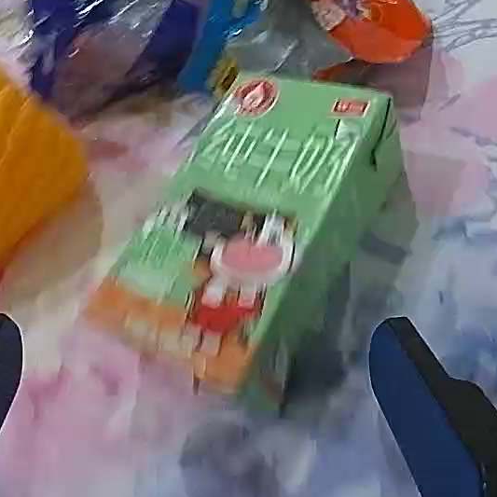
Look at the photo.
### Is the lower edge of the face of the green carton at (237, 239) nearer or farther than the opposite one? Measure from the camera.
Nearer.

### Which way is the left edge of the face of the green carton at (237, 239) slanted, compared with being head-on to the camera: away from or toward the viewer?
Away from the viewer.

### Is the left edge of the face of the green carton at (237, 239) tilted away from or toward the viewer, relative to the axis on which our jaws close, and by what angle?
Away from the viewer by 22 degrees.

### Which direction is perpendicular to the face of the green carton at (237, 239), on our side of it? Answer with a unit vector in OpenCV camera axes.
x=-0.29, y=-0.48, z=-0.82

